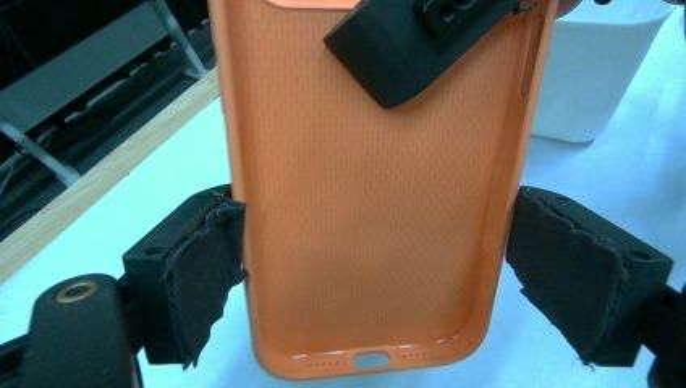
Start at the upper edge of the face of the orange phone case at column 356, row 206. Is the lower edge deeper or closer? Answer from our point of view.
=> Deeper
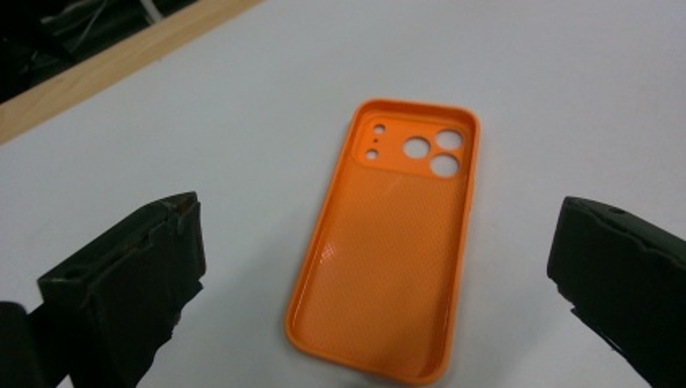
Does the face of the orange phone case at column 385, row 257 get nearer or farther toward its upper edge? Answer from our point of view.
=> Farther
